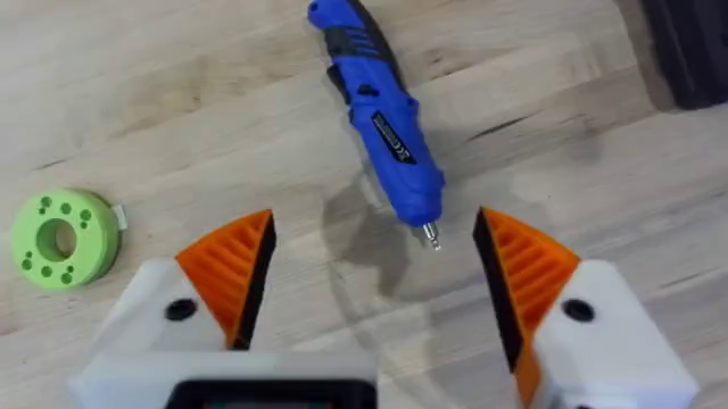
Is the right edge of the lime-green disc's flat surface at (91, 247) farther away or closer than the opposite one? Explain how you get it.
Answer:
Normal (right, down, forward): x=-0.08, y=0.00, z=-1.00
Result: closer
